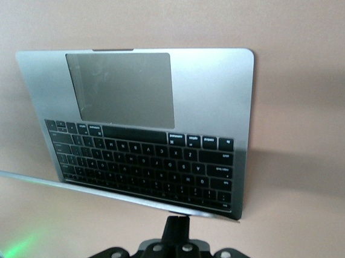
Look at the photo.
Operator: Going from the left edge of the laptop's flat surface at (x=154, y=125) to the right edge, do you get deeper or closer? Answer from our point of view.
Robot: Closer.
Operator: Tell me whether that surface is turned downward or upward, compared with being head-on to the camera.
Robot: Downward.
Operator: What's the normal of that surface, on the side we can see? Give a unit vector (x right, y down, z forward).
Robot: x=-0.39, y=0.36, z=-0.85
